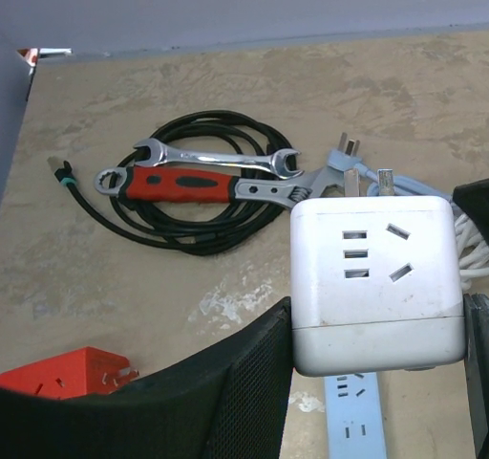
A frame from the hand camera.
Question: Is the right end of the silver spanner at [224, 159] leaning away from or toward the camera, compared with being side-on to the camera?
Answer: Toward

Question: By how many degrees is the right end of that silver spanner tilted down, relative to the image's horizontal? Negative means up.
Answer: 5

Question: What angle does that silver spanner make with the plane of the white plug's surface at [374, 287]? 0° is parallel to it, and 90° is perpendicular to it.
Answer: 1°

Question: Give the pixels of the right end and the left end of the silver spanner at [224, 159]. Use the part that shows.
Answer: [302, 166] and [134, 152]

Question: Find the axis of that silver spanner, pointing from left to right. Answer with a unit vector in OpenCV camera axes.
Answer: (0.96, 0.07, -0.27)

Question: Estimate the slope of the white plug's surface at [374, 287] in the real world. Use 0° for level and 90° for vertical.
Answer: 13°

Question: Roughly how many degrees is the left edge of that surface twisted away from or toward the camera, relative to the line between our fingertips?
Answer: Toward by 7°

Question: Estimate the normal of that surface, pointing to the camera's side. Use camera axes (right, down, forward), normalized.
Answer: (-0.23, -0.25, -0.94)

